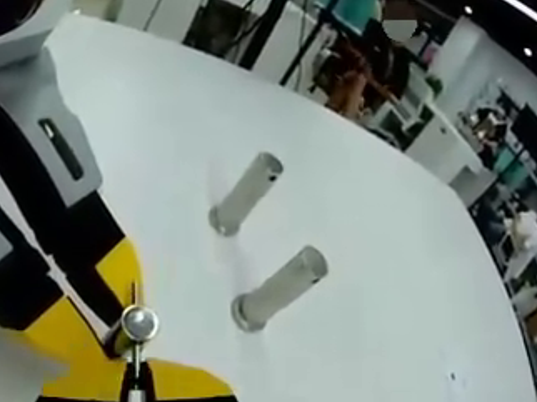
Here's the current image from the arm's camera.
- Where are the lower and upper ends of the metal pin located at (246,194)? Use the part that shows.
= (216,230) and (274,157)
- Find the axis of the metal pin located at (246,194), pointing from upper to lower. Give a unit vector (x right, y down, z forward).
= x=-0.56, y=0.65, z=0.51
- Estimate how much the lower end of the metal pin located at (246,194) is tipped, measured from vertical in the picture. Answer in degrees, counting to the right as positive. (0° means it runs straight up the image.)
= -38
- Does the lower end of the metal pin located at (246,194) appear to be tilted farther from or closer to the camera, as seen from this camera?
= farther from the camera
